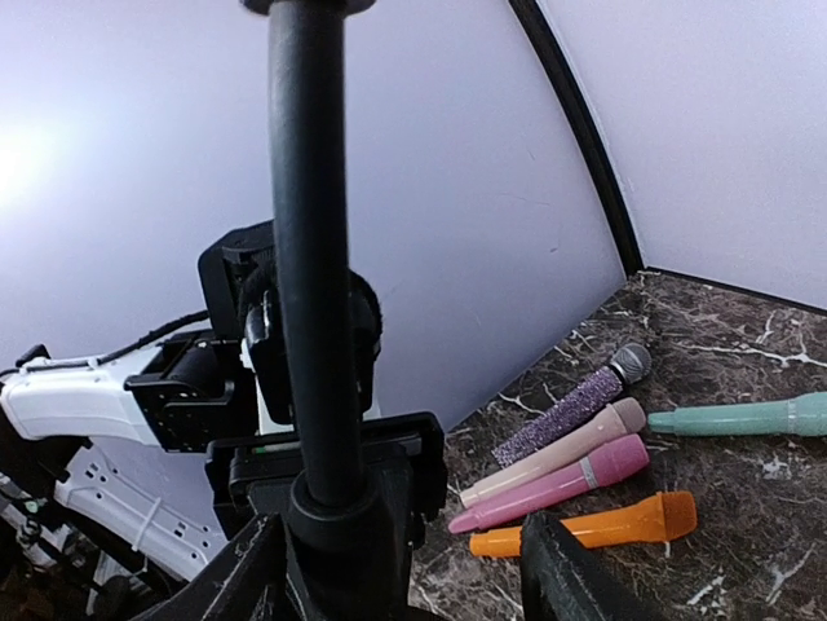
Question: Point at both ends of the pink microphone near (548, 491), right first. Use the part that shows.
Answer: (645, 448) and (448, 525)

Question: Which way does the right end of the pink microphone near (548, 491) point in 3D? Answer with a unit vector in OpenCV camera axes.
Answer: x=0.86, y=-0.44, z=-0.27

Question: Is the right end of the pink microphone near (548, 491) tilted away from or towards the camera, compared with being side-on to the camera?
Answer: towards

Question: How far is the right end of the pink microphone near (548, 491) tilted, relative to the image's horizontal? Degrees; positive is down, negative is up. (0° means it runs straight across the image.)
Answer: -21

